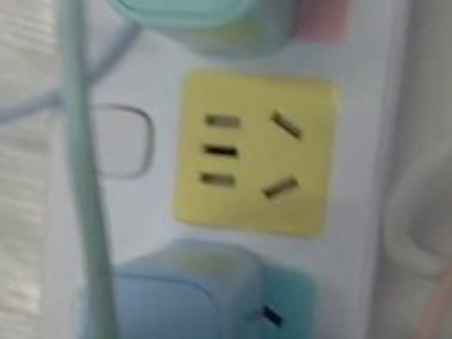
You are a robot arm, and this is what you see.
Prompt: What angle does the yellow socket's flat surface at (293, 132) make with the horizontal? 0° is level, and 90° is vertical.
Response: 18 deg

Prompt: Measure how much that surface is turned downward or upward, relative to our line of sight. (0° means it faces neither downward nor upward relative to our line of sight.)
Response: Upward by 9 deg

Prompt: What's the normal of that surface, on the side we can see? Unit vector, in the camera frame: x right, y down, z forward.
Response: [0.07, -0.11, -0.99]

